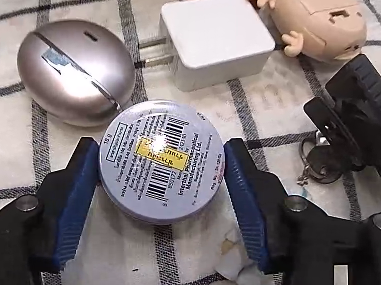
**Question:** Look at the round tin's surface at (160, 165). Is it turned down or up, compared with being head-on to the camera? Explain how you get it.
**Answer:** Normal (right, down, forward): x=0.18, y=-0.28, z=-0.94
Result: Up.

